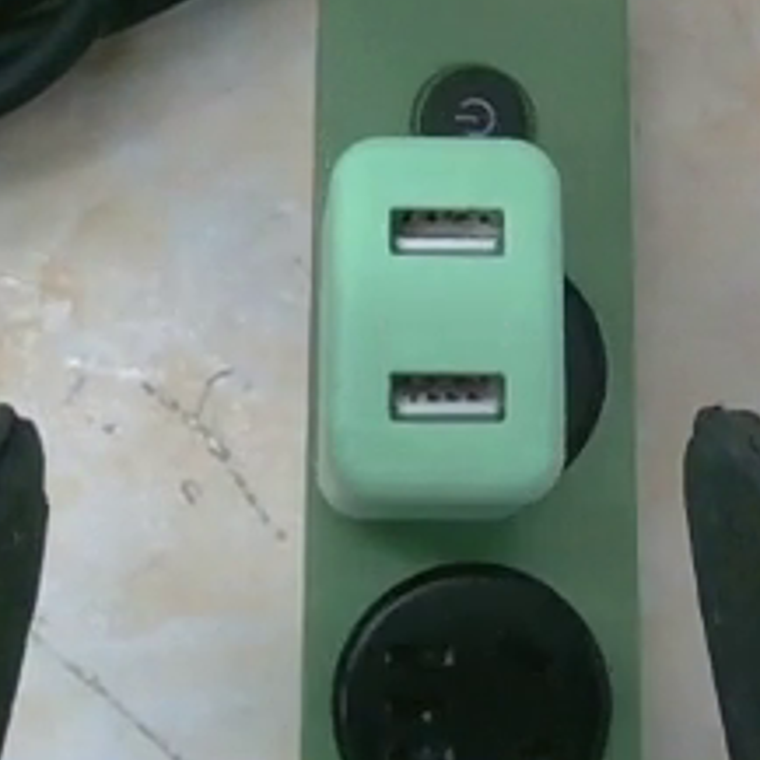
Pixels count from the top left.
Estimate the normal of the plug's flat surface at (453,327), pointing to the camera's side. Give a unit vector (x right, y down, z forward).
[0.02, -0.12, -0.99]

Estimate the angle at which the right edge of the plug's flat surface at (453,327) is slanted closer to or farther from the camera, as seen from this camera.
4 degrees farther

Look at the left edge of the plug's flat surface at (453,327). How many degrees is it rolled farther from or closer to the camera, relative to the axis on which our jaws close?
2 degrees closer

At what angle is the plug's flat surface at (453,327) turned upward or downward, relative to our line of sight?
9 degrees up

